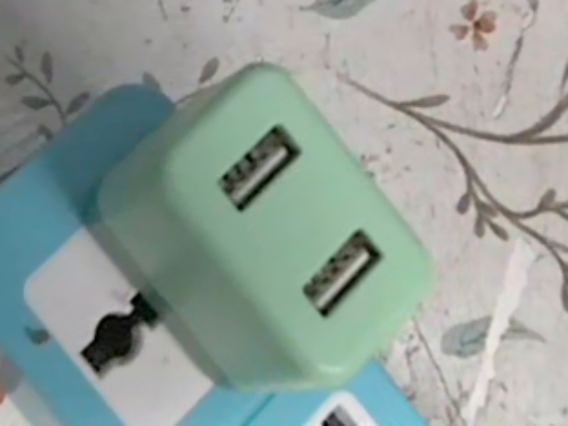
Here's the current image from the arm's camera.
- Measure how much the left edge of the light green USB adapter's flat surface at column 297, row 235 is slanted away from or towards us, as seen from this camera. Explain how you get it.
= Normal (right, down, forward): x=0.36, y=-0.12, z=-0.93
Result: Towards us by 22°
